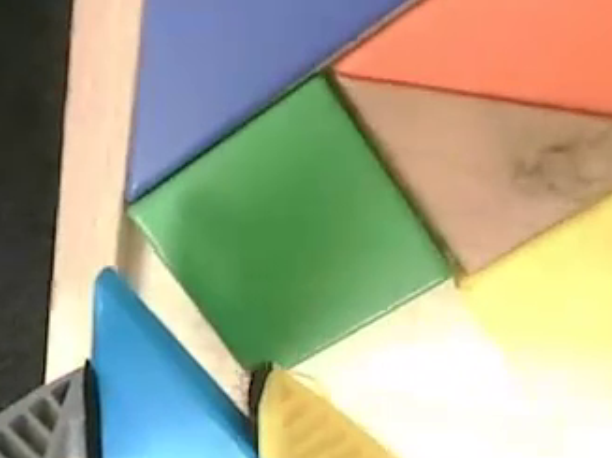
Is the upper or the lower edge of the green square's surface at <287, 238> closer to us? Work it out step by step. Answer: Normal (right, down, forward): x=-0.05, y=0.29, z=-0.96
Result: upper
